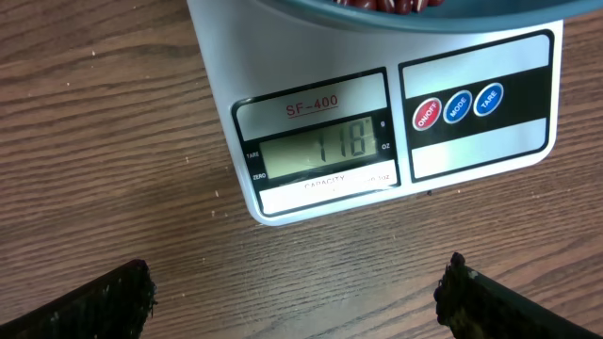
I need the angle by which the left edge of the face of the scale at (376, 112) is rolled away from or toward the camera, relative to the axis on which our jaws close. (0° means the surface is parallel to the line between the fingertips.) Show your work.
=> Normal (right, down, forward): [0.06, 0.30, -0.95]
Line between the fingertips: [1.00, 0.01, 0.00]
Result: toward by 4 degrees
